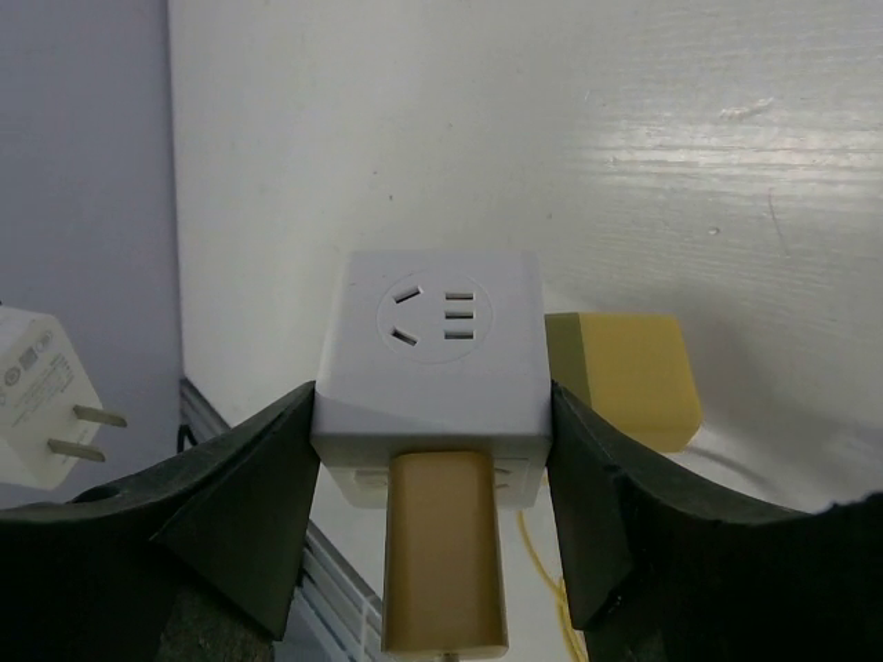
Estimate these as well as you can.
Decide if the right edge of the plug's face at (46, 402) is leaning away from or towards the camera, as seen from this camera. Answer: away from the camera
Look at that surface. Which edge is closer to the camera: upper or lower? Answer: the upper edge
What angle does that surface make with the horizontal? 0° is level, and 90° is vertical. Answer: 42 degrees
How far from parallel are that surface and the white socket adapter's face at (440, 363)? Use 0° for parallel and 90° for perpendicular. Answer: 88 degrees
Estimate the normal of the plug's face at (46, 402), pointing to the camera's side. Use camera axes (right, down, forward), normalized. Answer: (0.99, 0.13, -0.04)
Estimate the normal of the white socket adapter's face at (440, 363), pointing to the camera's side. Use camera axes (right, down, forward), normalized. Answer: (0.00, -0.57, -0.82)
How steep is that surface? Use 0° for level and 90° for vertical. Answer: 63 degrees
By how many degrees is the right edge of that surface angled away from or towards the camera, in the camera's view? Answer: 0 degrees
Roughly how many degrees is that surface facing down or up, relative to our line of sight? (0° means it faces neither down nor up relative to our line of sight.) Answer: up by 31 degrees
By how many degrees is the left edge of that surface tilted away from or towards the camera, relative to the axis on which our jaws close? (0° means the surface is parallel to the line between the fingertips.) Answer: towards the camera by 2 degrees
